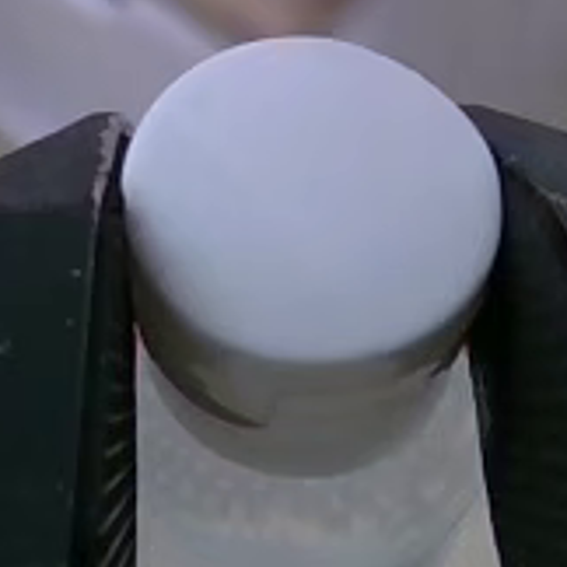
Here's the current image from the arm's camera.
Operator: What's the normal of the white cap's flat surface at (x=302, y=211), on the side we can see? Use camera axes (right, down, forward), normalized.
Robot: (0.02, -0.44, -0.90)
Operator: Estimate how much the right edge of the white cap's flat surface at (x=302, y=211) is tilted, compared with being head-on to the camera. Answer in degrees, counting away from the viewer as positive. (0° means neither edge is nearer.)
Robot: 2
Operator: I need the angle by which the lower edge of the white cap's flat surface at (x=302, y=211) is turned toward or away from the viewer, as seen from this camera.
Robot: toward by 29°
